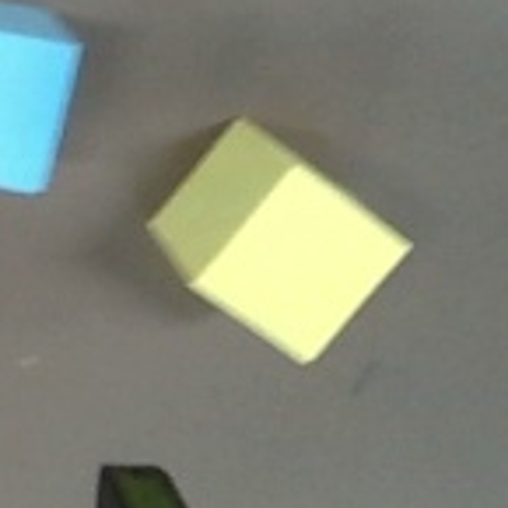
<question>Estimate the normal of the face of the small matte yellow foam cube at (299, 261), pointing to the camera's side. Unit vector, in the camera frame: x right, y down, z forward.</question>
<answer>[0.33, 0.39, -0.86]</answer>
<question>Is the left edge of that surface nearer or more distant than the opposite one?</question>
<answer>nearer</answer>
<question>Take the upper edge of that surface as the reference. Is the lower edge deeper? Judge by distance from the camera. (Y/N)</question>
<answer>Y</answer>
